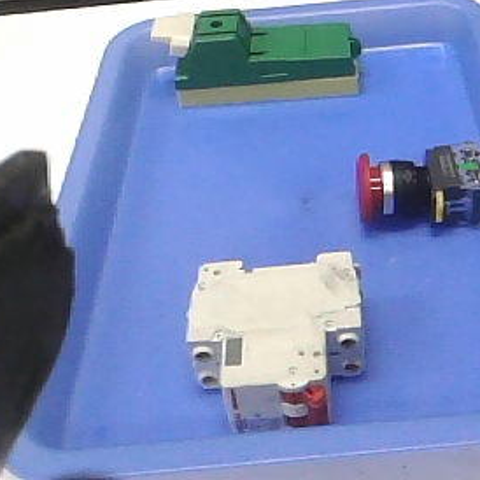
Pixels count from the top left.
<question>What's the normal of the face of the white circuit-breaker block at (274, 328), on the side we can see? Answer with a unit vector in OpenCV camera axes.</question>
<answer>[-0.13, -0.67, -0.73]</answer>
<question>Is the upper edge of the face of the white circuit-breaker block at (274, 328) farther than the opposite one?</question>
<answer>yes</answer>
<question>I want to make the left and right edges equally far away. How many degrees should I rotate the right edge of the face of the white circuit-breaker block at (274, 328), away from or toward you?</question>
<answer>turn it 8° away from me</answer>
